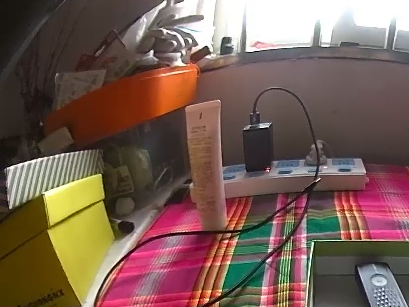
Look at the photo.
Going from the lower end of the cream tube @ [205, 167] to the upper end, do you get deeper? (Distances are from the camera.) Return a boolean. false
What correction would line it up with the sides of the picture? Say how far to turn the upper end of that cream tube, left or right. turn it 7 degrees right
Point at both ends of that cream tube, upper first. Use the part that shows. [201, 102] and [215, 231]
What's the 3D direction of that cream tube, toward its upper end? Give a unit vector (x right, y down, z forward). [-0.17, -0.98, -0.13]
